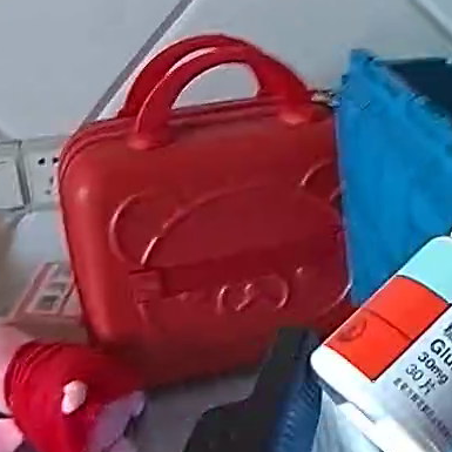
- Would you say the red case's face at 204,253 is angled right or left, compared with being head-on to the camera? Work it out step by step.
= Normal (right, down, forward): x=0.17, y=0.39, z=-0.91
Result: right
